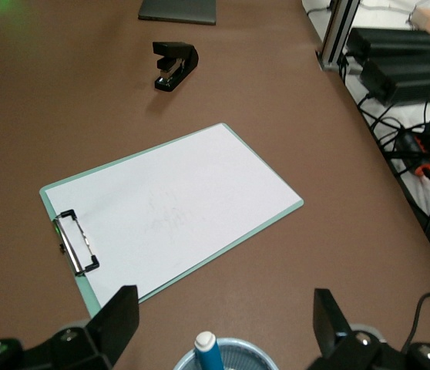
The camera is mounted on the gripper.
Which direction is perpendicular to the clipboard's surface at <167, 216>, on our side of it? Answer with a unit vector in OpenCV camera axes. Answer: (0.04, -0.66, -0.75)
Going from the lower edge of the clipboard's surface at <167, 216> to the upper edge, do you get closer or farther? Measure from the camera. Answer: farther
